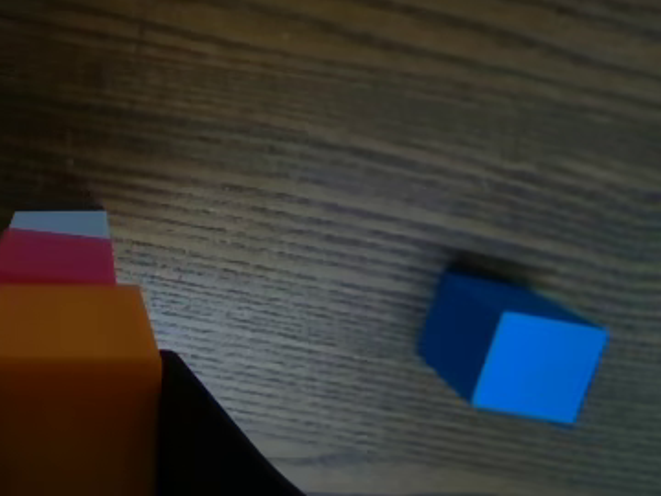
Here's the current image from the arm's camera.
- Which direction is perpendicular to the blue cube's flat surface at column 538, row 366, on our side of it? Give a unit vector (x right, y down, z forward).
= x=0.35, y=0.29, z=-0.89
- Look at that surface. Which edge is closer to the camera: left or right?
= the left edge
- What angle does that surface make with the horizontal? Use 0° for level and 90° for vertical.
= 1 degree
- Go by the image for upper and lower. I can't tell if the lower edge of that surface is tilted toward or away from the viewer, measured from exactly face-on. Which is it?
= away from the viewer
